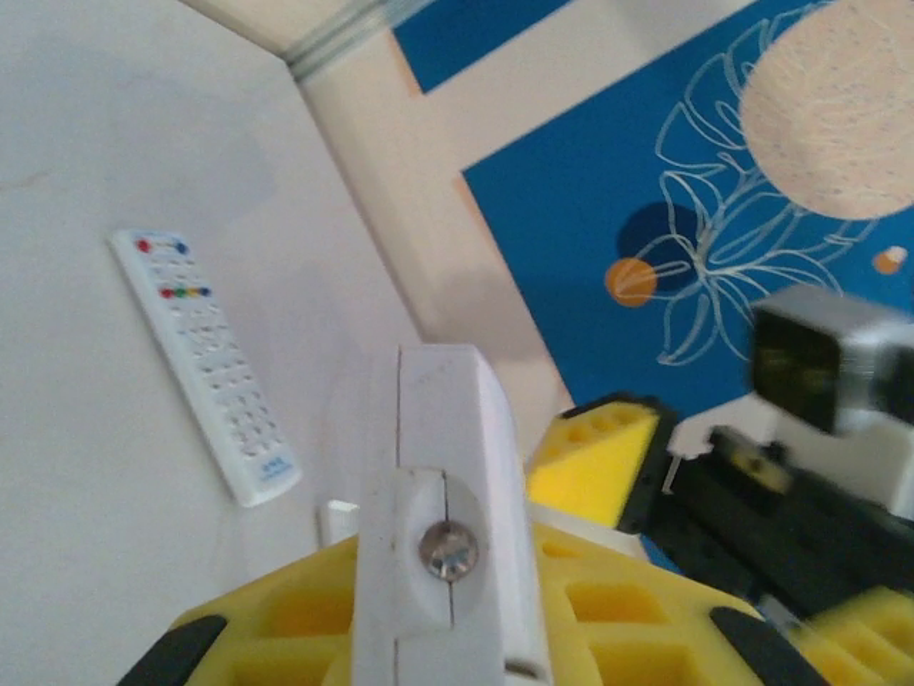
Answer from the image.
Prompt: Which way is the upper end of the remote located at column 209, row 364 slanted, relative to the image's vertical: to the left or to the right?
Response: To the left.

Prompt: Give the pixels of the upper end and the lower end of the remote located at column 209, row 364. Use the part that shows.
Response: column 142, row 223 and column 273, row 497

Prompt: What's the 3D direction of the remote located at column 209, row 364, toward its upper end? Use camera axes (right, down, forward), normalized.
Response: (-0.45, -0.89, 0.05)

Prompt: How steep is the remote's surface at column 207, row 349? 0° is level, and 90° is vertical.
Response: 3°.

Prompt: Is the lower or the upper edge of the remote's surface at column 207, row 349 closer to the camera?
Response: The lower edge.

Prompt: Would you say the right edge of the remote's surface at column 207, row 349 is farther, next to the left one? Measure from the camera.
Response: Yes.

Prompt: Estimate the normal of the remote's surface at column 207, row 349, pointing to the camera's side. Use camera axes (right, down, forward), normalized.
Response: (0.83, -0.45, -0.34)

